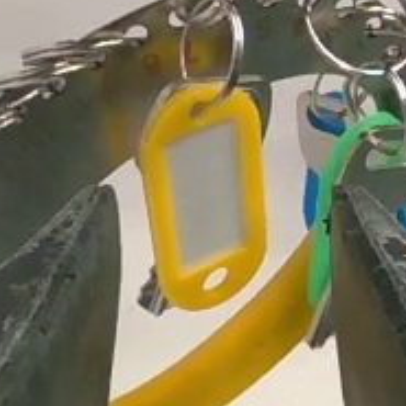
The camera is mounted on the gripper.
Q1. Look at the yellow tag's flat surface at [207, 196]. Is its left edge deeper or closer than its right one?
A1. Closer.

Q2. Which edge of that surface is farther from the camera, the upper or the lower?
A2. Lower.

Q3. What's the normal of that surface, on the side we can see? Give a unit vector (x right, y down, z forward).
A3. (0.27, 0.58, -0.77)

